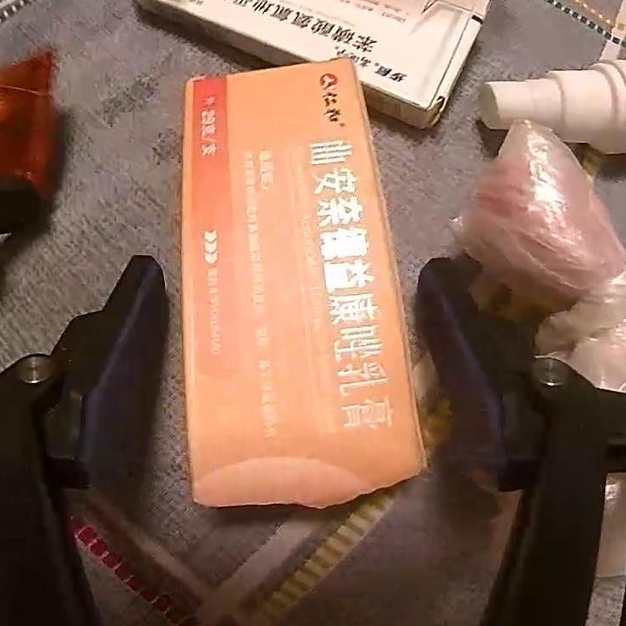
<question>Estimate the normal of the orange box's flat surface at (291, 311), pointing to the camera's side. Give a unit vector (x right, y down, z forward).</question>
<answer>x=-0.03, y=-0.20, z=-0.98</answer>
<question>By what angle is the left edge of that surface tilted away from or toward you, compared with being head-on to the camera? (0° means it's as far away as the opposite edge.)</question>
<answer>Away from me by 4 deg</answer>
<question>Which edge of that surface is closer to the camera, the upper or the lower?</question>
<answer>The lower edge</answer>
